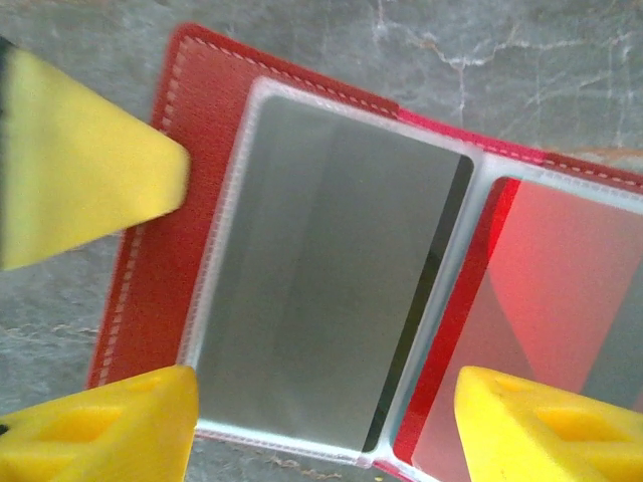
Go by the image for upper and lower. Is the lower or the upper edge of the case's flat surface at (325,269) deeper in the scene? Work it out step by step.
Normal (right, down, forward): [-0.01, 0.17, -0.98]
Result: Lower
